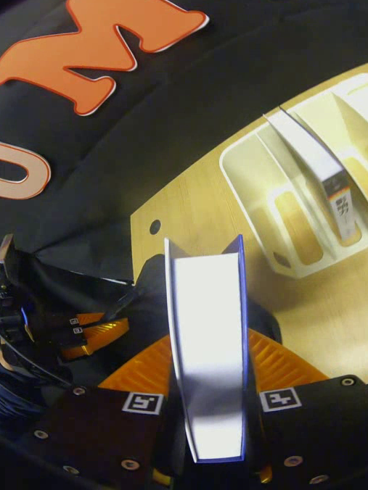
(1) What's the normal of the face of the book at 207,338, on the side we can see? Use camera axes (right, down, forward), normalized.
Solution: x=-0.18, y=-0.16, z=-0.97
